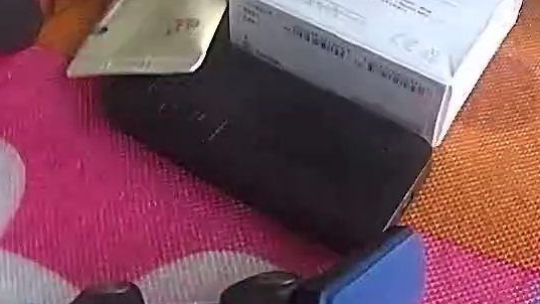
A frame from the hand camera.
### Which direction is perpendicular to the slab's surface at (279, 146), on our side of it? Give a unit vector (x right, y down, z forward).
[0.01, -0.68, -0.73]

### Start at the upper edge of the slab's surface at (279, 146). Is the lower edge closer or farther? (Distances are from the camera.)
closer

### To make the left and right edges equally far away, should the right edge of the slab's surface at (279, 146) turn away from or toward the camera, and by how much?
turn it toward the camera by 2°

